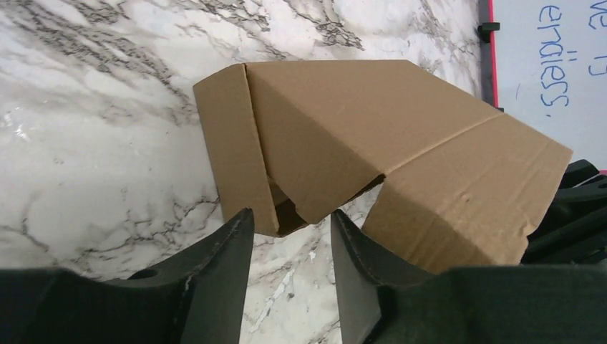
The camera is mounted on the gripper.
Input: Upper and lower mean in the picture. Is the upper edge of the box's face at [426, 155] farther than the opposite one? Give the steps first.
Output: Normal (right, down, forward): x=0.24, y=-0.75, z=-0.62
Result: yes
